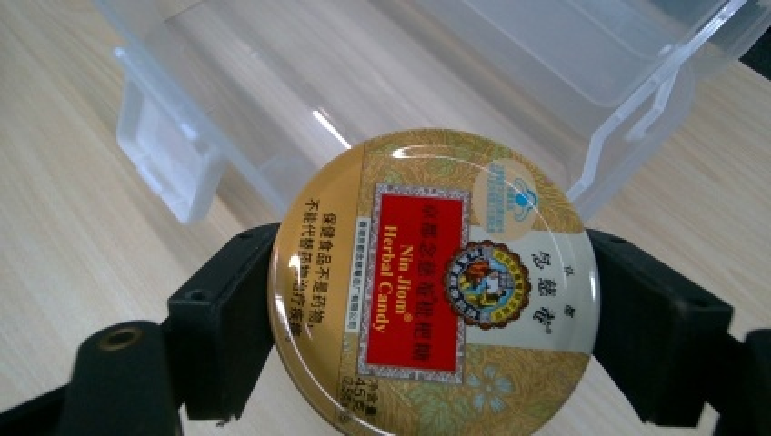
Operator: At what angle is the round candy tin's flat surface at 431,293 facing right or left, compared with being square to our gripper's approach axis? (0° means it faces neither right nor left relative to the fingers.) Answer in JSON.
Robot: {"direction": "left", "degrees": 2}
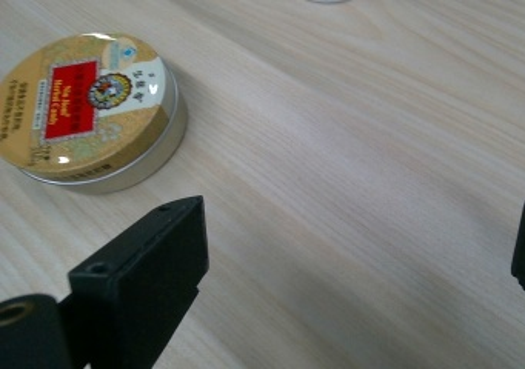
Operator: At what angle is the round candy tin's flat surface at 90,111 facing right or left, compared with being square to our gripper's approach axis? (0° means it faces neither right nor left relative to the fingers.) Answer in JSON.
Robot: {"direction": "left", "degrees": 2}
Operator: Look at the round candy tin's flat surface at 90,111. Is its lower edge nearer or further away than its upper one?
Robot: Nearer
